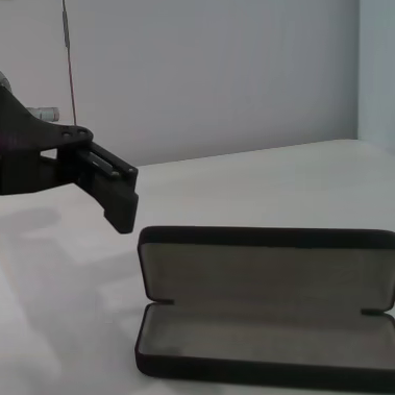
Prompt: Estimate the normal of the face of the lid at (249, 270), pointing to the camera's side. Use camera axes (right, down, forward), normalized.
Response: [-0.11, 0.64, -0.76]

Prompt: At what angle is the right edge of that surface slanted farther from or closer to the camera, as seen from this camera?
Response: Closer to the camera by 5 degrees.

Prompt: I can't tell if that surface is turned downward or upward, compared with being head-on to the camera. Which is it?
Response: Downward.

